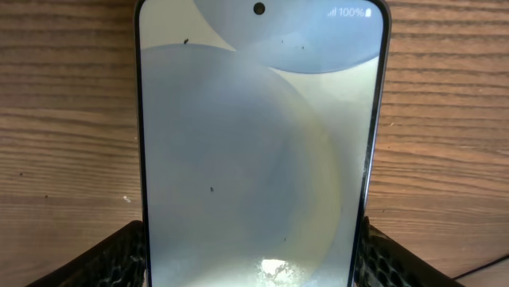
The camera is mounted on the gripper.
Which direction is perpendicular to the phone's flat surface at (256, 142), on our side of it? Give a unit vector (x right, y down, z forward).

x=-0.02, y=0.26, z=-0.97

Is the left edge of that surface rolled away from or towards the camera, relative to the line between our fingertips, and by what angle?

1 degree away.

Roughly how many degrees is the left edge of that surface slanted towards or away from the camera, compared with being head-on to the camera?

1 degree away.

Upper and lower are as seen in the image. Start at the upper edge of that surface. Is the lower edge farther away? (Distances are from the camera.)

Yes.

